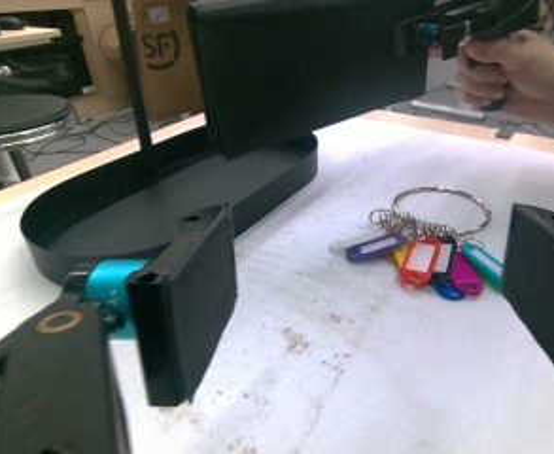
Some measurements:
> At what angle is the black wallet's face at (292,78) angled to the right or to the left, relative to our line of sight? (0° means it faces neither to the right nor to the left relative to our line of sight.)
30 deg right
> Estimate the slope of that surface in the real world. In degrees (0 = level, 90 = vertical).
90 deg
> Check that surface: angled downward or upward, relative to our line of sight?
down
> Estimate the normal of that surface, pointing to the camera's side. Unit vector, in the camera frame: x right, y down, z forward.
x=0.47, y=0.45, z=-0.76
